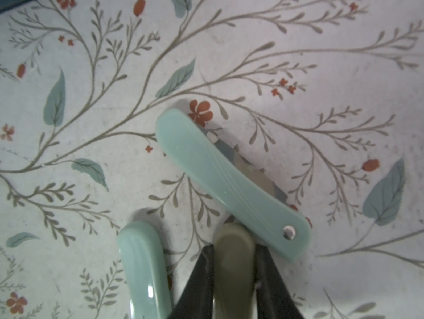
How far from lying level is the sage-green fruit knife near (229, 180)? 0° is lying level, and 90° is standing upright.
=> 1 degree
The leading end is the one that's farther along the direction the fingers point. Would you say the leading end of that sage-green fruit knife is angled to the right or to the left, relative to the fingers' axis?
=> to the left
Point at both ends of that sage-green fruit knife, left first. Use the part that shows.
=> (158, 117) and (305, 247)
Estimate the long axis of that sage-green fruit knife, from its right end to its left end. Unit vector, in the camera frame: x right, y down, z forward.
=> [-0.76, -0.63, 0.18]
